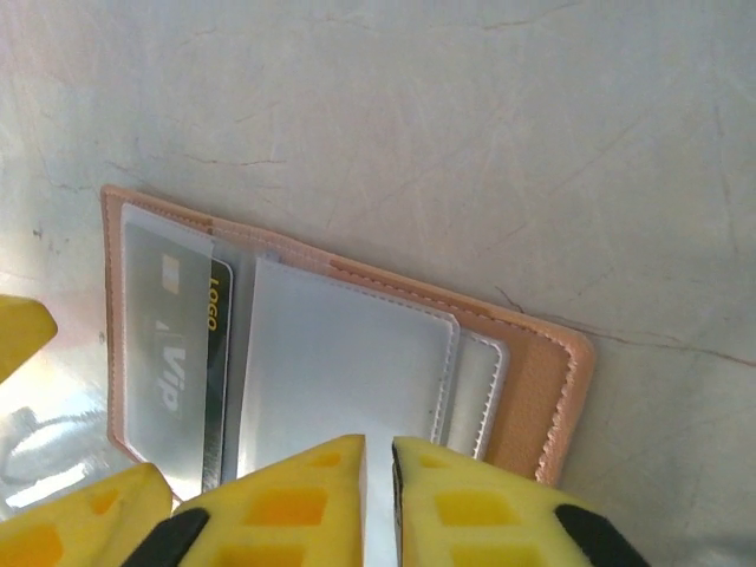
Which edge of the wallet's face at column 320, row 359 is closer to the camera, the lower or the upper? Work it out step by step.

Normal (right, down, forward): (-0.53, 0.13, -0.84)
Result: upper

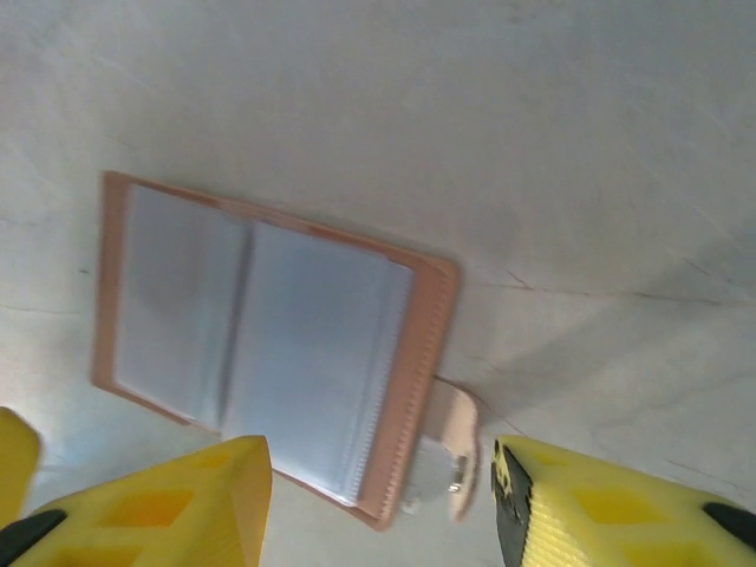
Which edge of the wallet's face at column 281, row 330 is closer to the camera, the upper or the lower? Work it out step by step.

Normal (right, down, forward): (-0.42, 0.12, -0.90)
Result: upper

